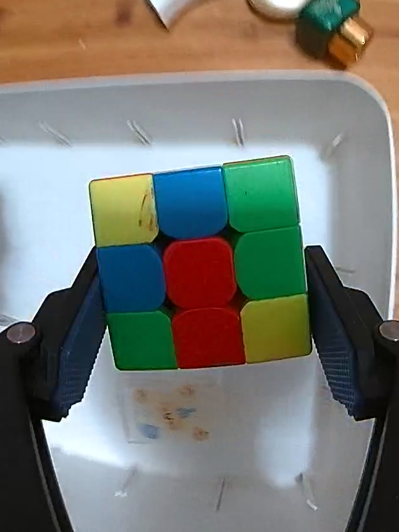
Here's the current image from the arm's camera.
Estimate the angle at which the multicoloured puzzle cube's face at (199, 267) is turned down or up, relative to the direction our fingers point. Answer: 17 degrees up.
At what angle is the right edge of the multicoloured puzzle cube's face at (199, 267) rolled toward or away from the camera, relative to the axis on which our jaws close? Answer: 4 degrees toward the camera.
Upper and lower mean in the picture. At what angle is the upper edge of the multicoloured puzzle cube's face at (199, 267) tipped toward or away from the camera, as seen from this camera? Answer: 15 degrees toward the camera.
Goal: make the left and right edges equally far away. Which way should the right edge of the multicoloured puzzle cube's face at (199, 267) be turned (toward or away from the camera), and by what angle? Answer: Turn it 6 degrees away from the camera.
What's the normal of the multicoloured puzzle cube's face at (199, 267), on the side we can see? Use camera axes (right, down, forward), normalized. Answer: (-0.09, 0.25, -0.96)
